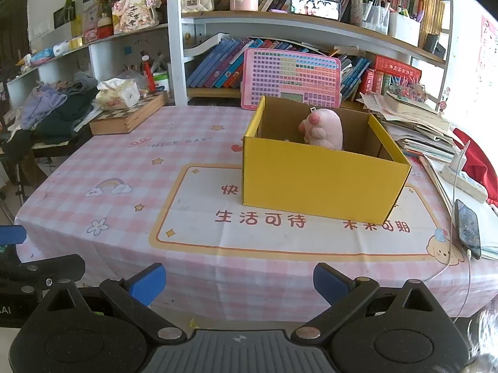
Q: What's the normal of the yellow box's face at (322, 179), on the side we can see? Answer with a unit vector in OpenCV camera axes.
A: x=-0.16, y=0.61, z=-0.78
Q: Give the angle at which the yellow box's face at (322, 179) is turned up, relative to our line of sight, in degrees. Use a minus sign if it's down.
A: -36
